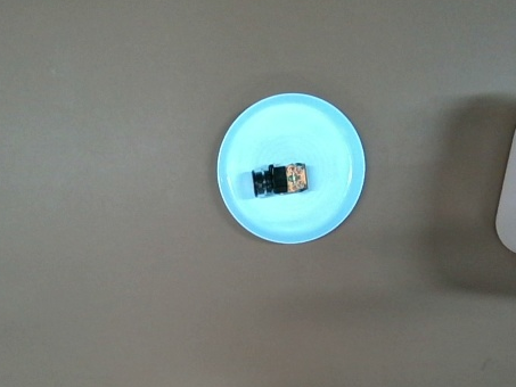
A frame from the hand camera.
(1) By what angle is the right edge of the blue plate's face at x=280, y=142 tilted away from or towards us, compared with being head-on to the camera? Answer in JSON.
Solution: {"direction": "away", "degrees": 4}
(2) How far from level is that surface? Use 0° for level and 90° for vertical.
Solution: 1 deg
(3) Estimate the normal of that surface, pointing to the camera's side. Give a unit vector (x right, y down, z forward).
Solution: (0.02, 0.02, -1.00)
